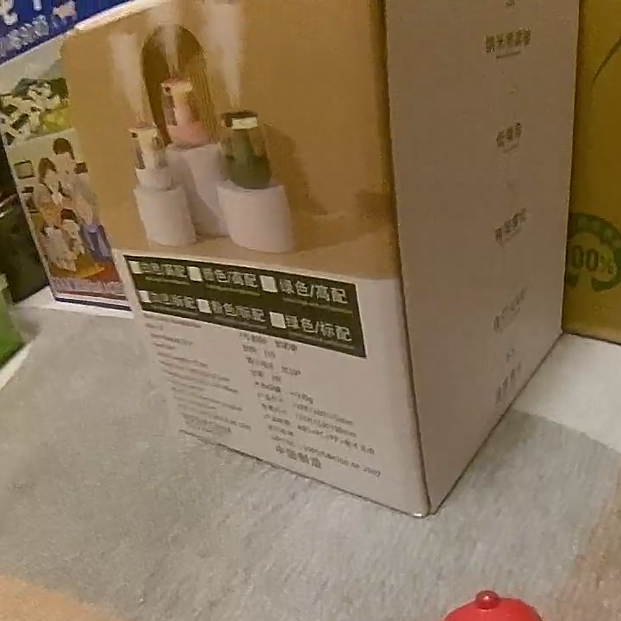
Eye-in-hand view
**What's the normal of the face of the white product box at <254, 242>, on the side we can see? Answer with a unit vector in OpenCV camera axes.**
(-0.59, 0.48, -0.65)

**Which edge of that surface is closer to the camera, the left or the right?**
the right edge

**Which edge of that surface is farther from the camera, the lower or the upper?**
the lower edge

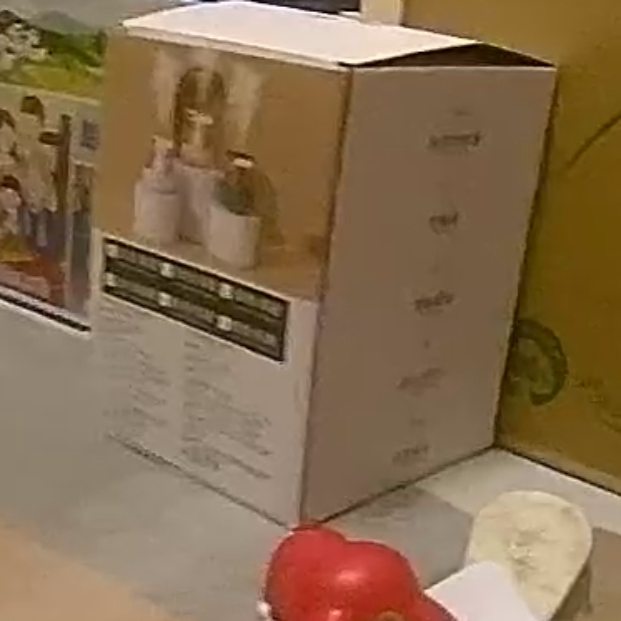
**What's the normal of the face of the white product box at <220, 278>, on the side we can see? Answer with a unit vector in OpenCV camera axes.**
(-0.66, 0.18, -0.73)

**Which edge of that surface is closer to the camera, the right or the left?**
the right edge

